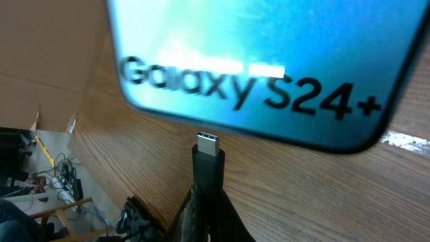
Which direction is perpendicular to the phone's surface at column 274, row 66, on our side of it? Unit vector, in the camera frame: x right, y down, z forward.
x=-0.34, y=0.37, z=-0.86
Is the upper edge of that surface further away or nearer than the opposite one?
nearer
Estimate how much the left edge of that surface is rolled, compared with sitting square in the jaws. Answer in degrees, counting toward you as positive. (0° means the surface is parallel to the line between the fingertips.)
-20
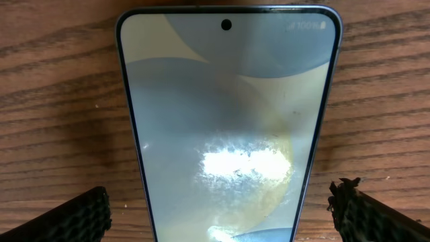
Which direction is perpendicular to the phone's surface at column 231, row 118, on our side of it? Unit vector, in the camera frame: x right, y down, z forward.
x=-0.03, y=0.44, z=-0.90
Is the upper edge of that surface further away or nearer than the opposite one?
nearer
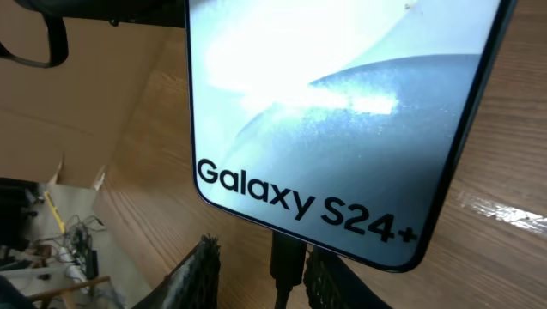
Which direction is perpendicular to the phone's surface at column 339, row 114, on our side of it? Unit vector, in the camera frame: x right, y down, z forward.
x=-0.44, y=0.28, z=-0.86
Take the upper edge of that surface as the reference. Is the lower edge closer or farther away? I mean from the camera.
farther away
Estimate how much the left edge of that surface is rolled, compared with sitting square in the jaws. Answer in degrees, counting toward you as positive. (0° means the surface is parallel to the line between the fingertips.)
-26
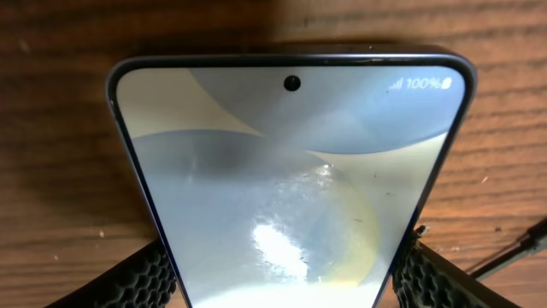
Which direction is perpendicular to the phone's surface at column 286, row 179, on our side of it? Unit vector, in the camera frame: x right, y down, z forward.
x=0.01, y=0.53, z=-0.85
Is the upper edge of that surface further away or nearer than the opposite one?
nearer
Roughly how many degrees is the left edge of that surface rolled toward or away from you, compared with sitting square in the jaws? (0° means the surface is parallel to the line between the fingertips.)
toward by 1°
